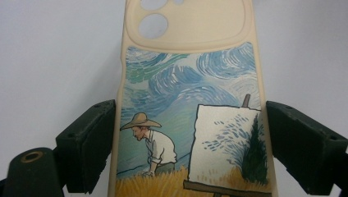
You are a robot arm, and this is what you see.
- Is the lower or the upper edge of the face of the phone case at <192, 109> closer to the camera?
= lower
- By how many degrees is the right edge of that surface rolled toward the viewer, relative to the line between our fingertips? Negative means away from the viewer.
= 0
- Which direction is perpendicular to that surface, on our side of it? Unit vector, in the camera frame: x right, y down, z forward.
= (-0.01, -0.32, -0.95)
